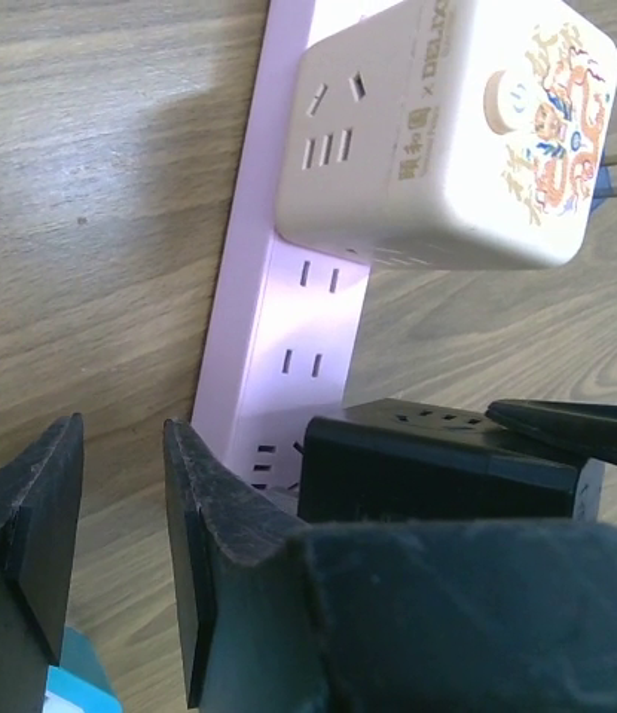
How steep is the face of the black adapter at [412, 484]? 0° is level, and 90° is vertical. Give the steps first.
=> Normal (right, down, forward): [-0.46, 0.06, -0.89]
Up: [0.63, 0.16, -0.76]
Result: 67 degrees
